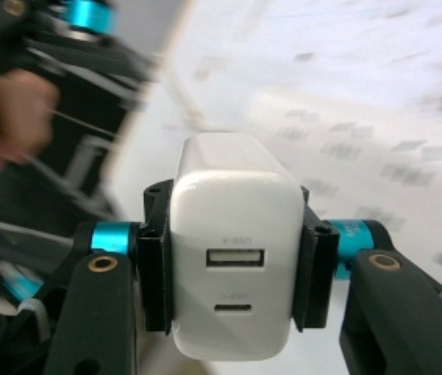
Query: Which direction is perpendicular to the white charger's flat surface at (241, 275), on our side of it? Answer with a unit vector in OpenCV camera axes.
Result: x=0.06, y=0.27, z=-0.96
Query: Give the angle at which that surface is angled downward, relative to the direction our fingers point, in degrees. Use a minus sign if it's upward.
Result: -2
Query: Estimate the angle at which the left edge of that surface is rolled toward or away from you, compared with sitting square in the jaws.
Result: Away from me by 2 degrees
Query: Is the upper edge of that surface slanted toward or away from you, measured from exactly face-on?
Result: Toward me
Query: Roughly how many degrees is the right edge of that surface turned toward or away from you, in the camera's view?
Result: Away from me by 7 degrees
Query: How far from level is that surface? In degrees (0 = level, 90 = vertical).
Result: 63 degrees
